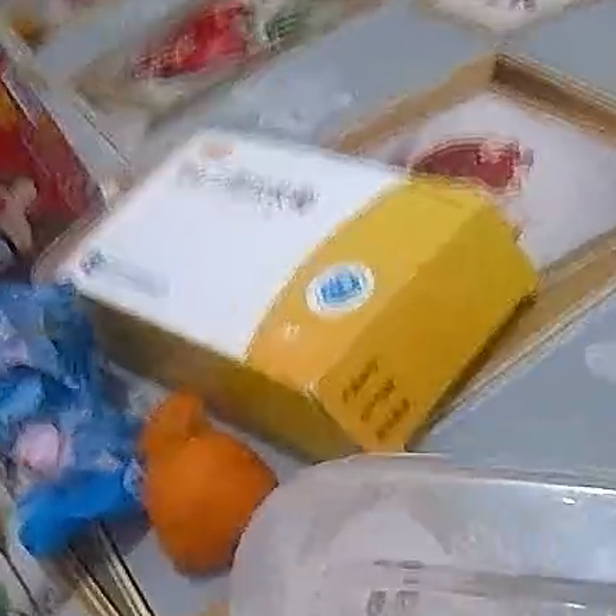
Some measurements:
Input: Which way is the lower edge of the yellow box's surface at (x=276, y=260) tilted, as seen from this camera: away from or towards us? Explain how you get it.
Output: Normal (right, down, forward): (-0.35, -0.65, -0.67)
Result: Towards us
